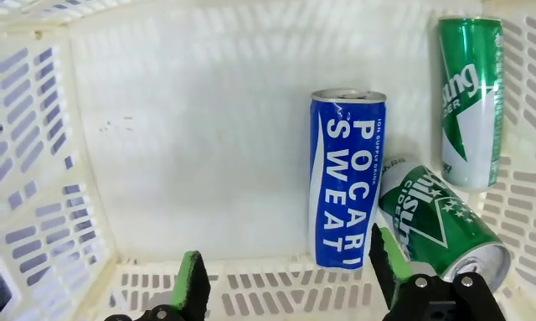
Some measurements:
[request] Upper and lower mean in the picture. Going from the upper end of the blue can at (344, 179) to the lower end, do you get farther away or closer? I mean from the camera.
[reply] Farther away.
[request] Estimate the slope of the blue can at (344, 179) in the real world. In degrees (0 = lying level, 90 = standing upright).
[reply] 1 deg.
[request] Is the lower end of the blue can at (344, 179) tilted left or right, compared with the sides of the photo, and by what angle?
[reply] 3 deg left.
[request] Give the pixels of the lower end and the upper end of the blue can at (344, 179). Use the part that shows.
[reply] (337, 269) and (347, 88)
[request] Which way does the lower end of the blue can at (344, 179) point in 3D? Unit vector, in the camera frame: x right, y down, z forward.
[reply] (0.04, 0.94, 0.33)
